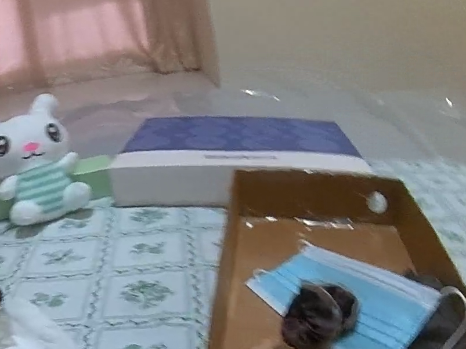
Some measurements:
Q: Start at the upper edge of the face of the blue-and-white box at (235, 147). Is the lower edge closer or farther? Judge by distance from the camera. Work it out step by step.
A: Normal (right, down, forward): (-0.03, -0.93, -0.36)
Result: closer
